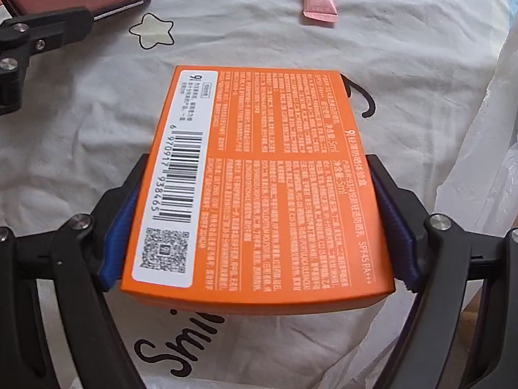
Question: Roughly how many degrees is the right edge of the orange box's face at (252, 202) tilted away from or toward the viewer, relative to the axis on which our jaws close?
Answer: away by 3 deg

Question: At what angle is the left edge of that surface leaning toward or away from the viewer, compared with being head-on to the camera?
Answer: toward by 3 deg

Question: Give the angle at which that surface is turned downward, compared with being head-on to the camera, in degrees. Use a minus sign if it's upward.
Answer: -27

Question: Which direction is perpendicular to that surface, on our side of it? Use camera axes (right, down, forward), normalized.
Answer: x=0.06, y=-0.48, z=-0.87

